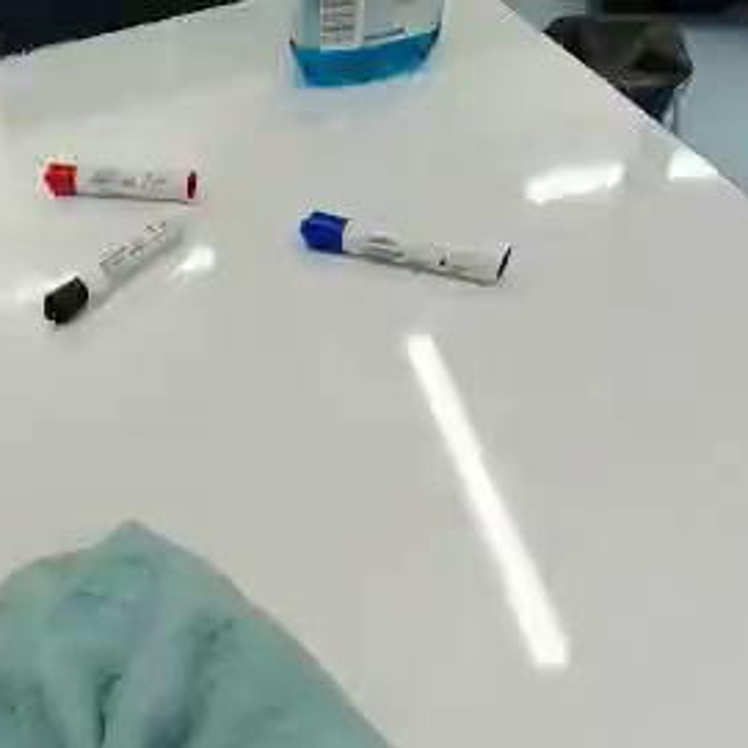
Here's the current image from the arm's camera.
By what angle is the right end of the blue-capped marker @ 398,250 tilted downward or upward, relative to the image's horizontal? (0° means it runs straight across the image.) Down by 13 degrees.
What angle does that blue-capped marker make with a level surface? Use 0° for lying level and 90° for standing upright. 2 degrees.
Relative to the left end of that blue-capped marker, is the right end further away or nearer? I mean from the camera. Nearer.
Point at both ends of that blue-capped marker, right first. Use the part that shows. 503,274 and 299,228
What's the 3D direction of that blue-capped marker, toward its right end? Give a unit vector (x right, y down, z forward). (0.91, 0.33, -0.25)
